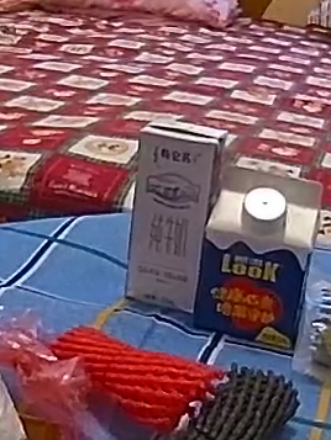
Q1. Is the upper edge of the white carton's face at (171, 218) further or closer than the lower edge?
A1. closer

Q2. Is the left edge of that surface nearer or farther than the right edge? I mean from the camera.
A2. farther

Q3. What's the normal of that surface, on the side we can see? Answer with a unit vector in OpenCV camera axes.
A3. [-0.28, 0.30, -0.91]

